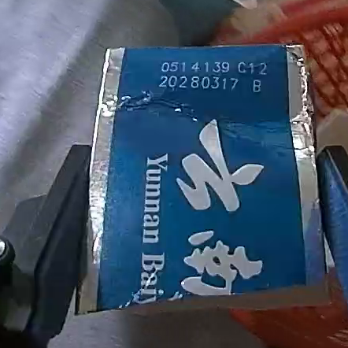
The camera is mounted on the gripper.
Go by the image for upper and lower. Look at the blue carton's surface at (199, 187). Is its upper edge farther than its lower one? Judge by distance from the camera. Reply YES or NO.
YES
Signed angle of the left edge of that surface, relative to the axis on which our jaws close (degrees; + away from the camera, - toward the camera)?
-1
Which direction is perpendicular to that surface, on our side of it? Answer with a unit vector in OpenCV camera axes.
[-0.01, -0.40, -0.91]
